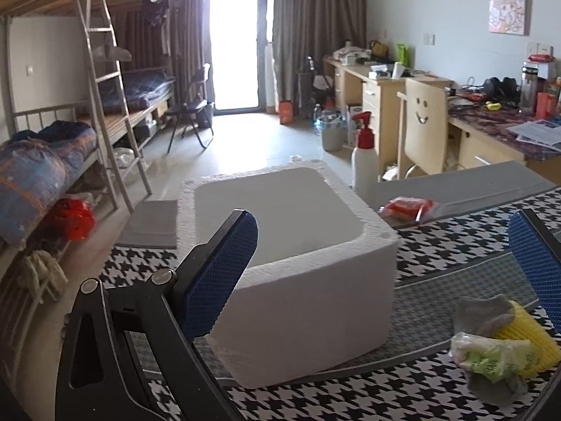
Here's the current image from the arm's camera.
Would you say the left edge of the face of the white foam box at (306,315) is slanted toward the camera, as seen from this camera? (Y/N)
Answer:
Y
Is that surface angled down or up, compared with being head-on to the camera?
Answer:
down
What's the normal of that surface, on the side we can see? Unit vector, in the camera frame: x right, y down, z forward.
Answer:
x=0.26, y=0.51, z=-0.82
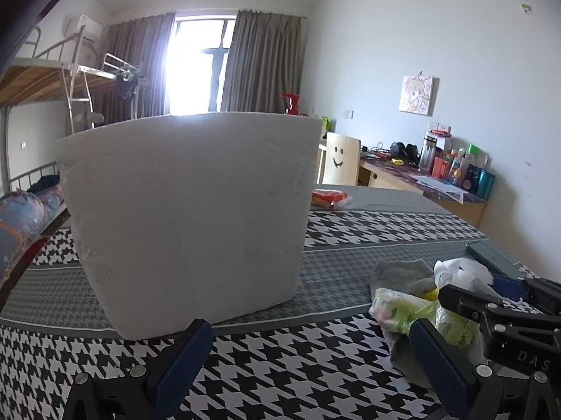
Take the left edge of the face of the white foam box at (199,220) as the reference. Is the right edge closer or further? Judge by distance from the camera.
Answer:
further
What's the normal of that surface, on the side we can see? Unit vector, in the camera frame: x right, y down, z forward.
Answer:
x=0.44, y=0.39, z=-0.81
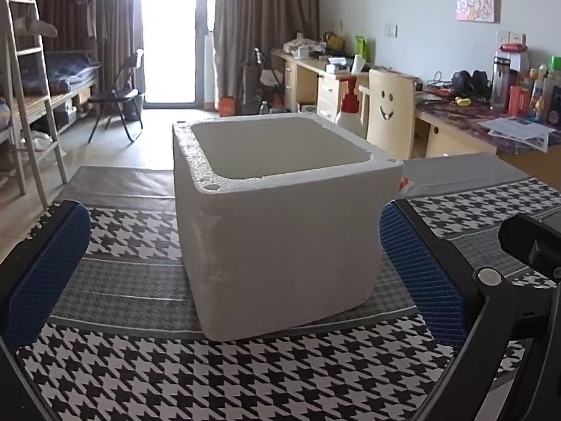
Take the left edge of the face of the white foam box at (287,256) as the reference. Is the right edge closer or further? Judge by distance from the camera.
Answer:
further
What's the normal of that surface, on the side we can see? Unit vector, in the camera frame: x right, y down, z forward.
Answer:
x=0.39, y=0.49, z=-0.78
